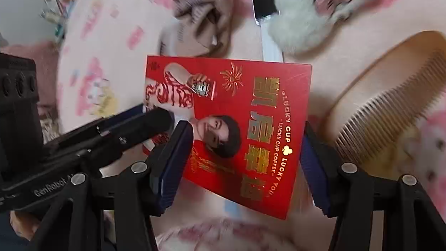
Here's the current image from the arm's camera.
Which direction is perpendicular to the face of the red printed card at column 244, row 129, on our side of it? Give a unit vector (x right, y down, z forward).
[-0.58, 0.10, -0.81]
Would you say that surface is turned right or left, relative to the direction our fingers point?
Left.
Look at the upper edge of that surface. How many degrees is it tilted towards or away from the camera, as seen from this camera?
8° towards.
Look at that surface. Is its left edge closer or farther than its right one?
Farther.
